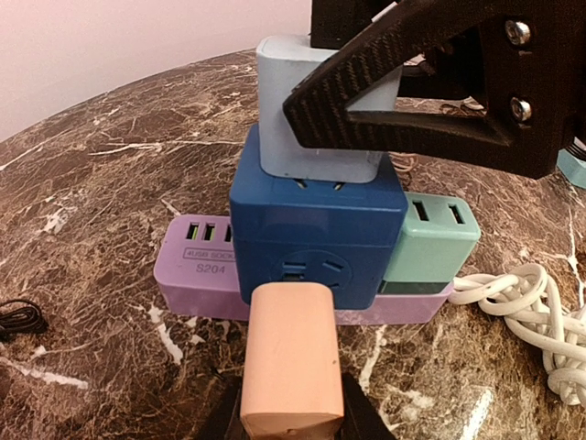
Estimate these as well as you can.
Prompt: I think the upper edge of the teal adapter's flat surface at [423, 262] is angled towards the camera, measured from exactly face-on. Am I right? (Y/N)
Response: Y

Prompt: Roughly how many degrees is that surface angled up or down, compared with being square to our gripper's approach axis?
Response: 22° down.

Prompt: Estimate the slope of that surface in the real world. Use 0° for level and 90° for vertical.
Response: 89°.

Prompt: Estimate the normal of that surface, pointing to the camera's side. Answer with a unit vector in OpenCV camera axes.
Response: x=-0.03, y=0.71, z=-0.70

